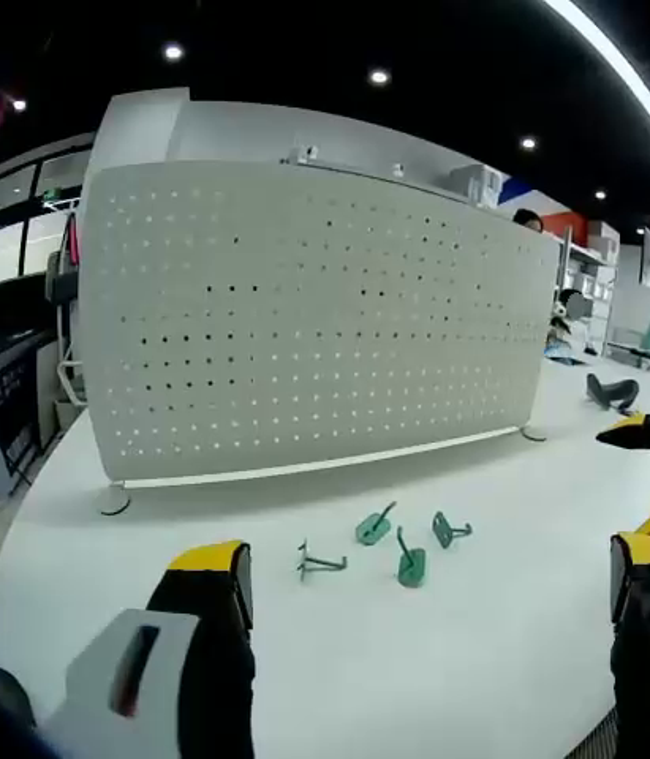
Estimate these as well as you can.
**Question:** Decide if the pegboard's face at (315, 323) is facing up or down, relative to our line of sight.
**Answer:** Down

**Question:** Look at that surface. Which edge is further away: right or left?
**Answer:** Right

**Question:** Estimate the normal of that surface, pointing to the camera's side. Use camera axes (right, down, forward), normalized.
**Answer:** x=0.28, y=0.29, z=-0.91

